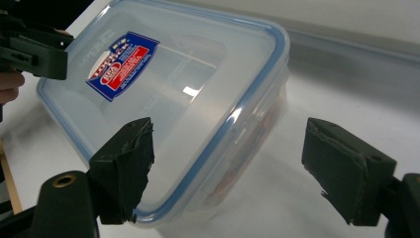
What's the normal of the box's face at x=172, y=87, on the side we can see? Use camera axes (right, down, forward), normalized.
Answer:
[-0.36, -0.40, -0.84]
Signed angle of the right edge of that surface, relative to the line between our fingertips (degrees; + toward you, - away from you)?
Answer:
22
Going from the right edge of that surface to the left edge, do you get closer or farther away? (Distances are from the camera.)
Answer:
farther away
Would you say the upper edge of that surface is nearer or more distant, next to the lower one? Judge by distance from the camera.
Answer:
more distant
